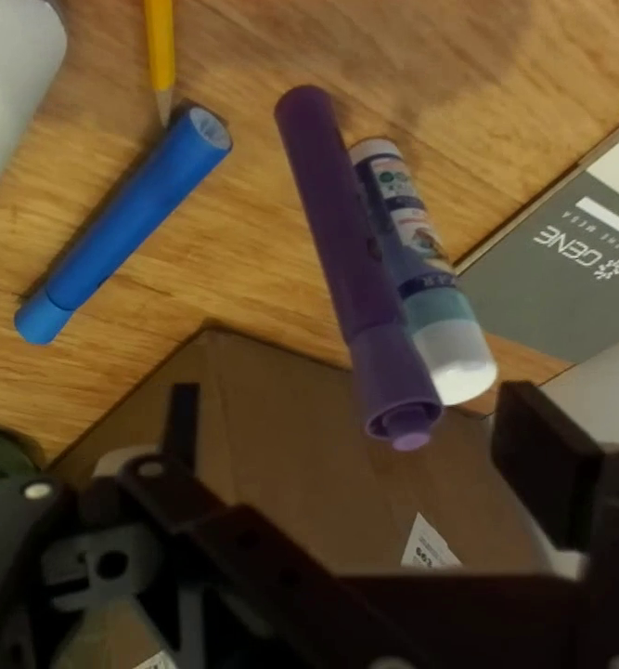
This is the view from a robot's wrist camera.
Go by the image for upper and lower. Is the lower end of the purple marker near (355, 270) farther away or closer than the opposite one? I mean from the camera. closer
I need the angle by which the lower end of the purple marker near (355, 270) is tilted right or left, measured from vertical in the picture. 19° right
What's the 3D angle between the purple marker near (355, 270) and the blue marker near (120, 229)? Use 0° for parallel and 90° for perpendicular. 89°
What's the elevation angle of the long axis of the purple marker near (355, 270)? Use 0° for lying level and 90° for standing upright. 86°
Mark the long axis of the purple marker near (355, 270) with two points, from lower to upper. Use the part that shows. (414, 448) and (294, 88)
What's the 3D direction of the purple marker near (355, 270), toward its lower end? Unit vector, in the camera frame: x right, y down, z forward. x=0.22, y=0.82, z=-0.52
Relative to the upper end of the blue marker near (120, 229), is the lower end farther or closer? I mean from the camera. farther
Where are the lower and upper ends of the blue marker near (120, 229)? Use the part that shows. (23, 338) and (218, 119)
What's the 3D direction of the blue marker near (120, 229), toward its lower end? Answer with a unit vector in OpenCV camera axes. x=-0.70, y=0.53, z=0.48
